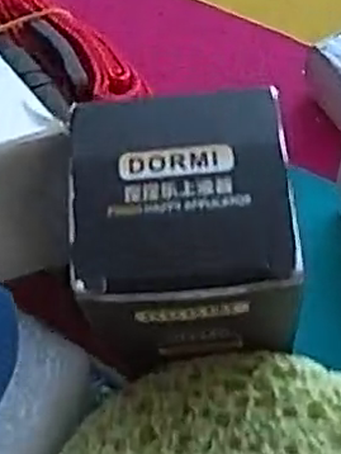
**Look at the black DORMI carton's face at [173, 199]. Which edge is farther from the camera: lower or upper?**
Upper

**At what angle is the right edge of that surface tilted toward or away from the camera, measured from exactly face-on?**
11 deg toward

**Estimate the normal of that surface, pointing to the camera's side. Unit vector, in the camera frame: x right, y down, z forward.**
(-0.17, -0.40, -0.90)

